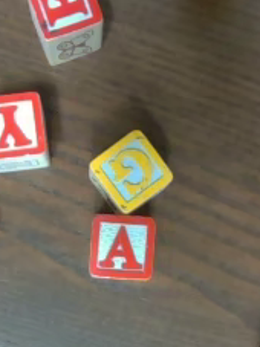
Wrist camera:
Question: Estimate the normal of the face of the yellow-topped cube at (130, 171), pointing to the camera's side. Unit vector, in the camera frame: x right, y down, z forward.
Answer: [0.08, -0.18, -0.98]

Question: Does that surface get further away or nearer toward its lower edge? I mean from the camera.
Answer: nearer

